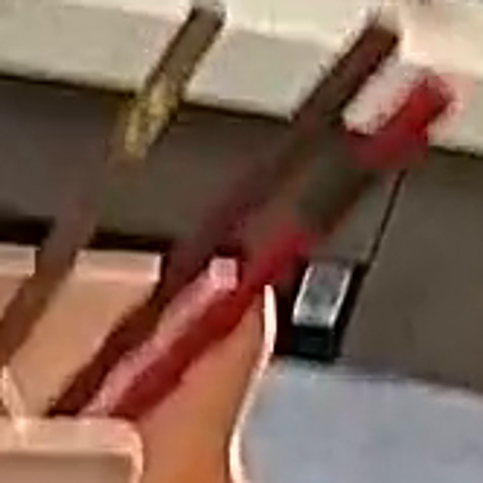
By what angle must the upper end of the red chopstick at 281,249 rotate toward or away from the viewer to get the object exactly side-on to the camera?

Turn it away from the viewer by 16 degrees

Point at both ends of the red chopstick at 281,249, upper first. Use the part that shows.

443,82 and 117,414

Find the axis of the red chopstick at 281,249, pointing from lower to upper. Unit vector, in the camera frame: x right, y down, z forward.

x=0.67, y=-0.68, z=-0.29

